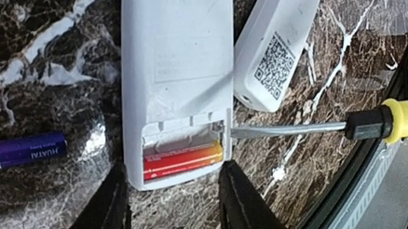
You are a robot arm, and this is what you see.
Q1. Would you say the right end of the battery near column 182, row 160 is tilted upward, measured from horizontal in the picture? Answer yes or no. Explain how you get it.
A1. Ends: right column 222, row 150; left column 141, row 169
Result: yes

